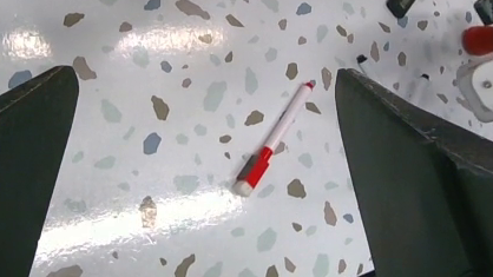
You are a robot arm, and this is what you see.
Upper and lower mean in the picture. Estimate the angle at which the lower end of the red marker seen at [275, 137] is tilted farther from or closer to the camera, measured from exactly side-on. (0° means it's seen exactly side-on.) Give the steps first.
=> Ends: lower [238, 195]; upper [311, 81]
Axis, upper to lower (right, down, forward): x=-0.53, y=0.74, z=-0.41
Result: 27 degrees closer.
